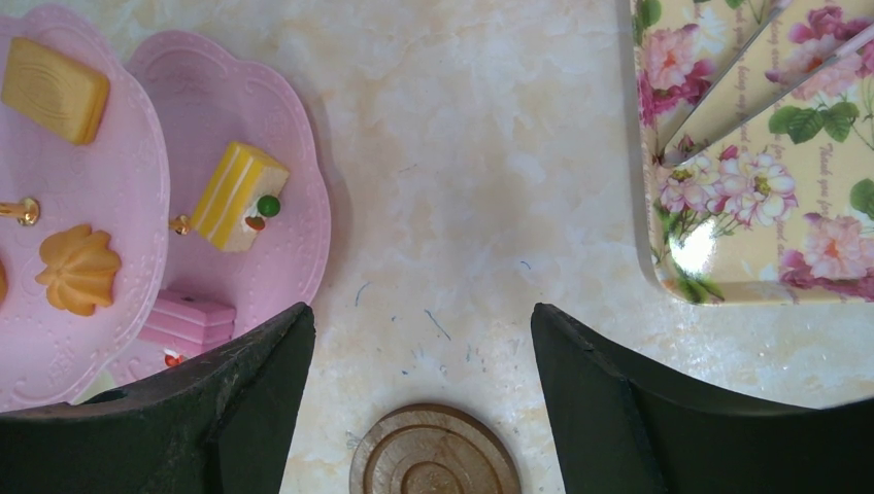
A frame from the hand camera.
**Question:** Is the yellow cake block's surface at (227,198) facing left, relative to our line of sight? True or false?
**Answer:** True

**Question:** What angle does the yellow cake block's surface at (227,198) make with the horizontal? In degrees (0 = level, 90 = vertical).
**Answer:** 1°

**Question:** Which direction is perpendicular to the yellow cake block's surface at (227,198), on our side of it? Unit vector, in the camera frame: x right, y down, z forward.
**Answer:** (-0.26, 0.01, -0.97)

